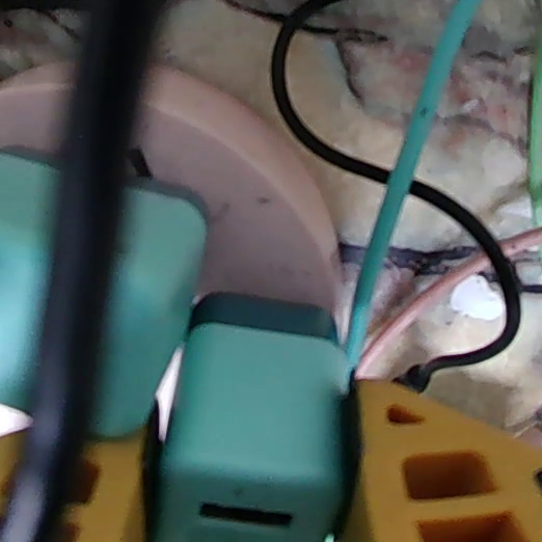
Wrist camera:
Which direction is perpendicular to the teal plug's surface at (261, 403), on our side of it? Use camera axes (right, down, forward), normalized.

(0.16, -0.82, -0.54)

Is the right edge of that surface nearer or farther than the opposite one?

Farther

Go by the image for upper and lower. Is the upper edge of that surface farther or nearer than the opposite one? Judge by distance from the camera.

Farther

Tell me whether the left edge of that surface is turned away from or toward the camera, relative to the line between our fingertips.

Toward the camera

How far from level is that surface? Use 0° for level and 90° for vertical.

84 degrees

